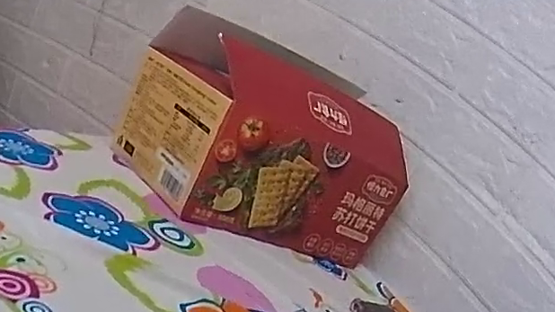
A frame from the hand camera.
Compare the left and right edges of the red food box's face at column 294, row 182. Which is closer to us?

left

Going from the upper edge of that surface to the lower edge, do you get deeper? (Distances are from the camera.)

yes

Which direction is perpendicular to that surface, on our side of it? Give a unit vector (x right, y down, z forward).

(0.56, 0.46, -0.69)

